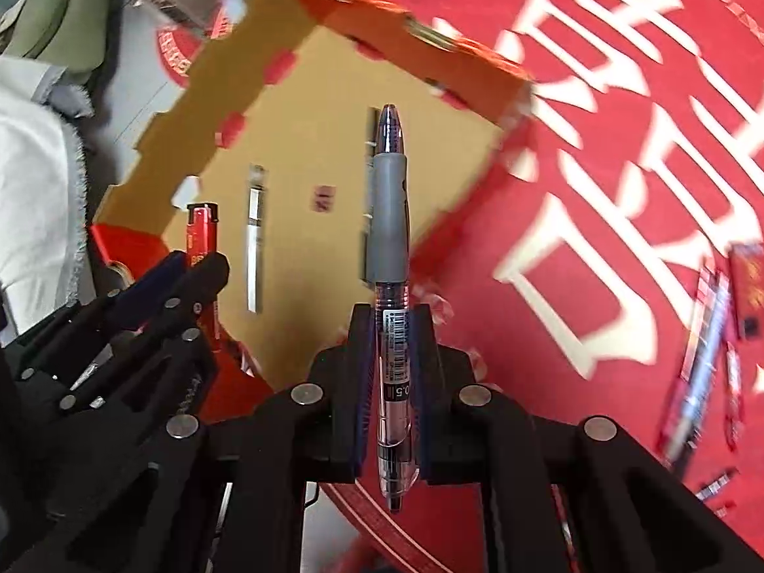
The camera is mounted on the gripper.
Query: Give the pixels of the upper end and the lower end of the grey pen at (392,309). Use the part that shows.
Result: (385,105) and (400,512)
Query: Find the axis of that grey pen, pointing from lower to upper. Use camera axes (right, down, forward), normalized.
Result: x=-0.03, y=-1.00, z=0.01
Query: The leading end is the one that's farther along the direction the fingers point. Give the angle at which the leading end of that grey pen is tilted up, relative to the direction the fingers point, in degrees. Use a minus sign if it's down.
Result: 64
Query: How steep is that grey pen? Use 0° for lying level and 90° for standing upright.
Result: 3 deg.
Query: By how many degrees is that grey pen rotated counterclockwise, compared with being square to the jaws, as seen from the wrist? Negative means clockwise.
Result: 2
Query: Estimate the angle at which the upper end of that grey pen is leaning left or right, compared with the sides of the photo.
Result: 2 deg left.
